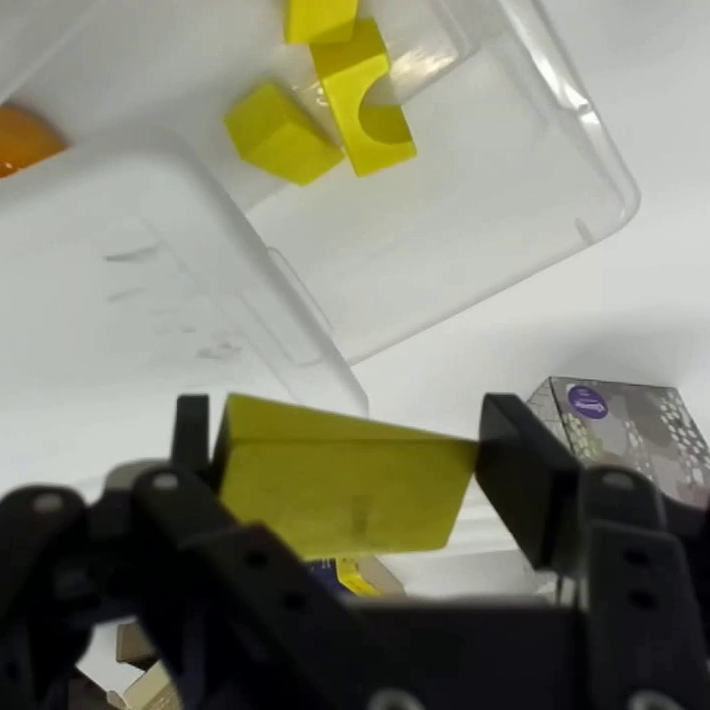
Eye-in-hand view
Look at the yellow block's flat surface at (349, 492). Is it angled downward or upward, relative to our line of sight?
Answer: down
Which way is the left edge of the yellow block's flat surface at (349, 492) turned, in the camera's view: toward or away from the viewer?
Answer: toward
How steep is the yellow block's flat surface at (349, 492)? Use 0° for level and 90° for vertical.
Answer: 31°
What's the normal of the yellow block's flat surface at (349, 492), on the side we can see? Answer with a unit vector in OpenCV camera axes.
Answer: x=0.41, y=0.38, z=-0.83
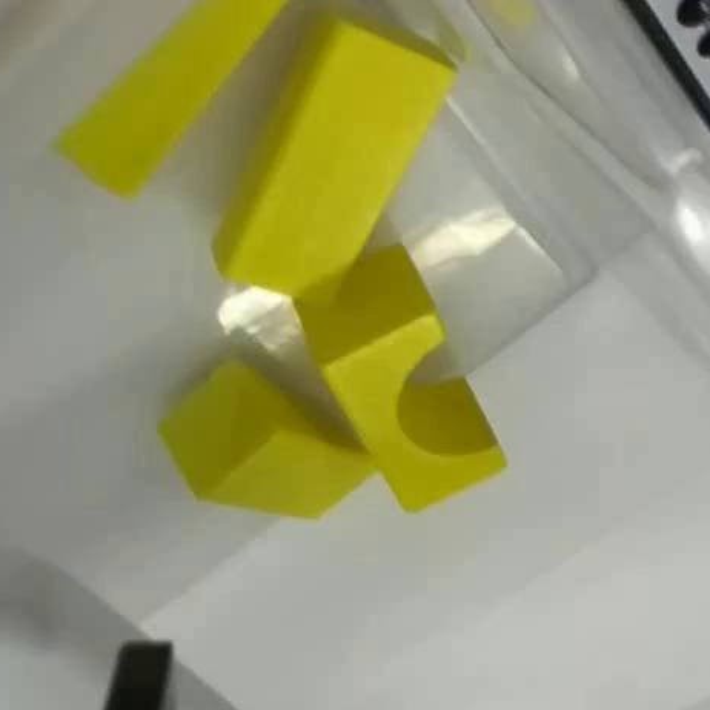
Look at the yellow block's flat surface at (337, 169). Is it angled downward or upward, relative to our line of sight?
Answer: down
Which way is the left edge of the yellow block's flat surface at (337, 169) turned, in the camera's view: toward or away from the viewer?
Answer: toward
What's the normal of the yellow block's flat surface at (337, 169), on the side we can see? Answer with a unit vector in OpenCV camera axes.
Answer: x=0.20, y=0.64, z=-0.74
